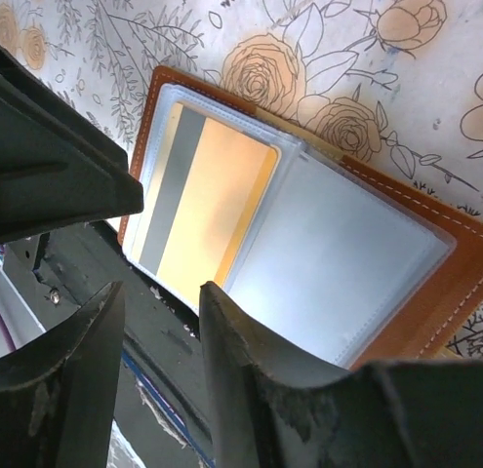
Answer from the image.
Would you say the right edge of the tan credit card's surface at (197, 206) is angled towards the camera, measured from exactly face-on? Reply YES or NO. YES
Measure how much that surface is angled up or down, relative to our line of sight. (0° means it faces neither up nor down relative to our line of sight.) down by 13°
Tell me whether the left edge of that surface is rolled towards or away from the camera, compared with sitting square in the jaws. away from the camera
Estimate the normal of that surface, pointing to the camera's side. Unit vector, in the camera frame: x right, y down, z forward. (-0.50, 0.23, -0.83)
